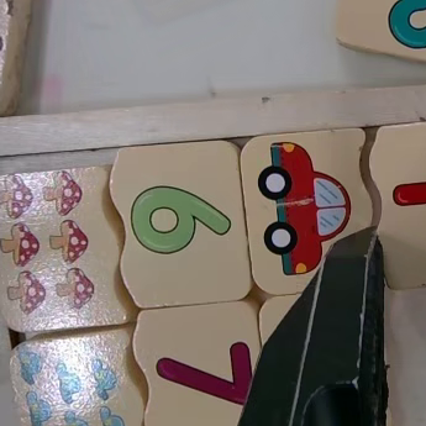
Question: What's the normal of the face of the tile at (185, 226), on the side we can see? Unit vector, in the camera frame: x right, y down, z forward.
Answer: (-0.31, 0.12, -0.94)

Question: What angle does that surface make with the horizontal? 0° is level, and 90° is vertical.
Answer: 2 deg

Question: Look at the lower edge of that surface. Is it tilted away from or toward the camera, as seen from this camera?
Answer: Away

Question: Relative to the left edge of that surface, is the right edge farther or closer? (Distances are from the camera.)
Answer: Closer

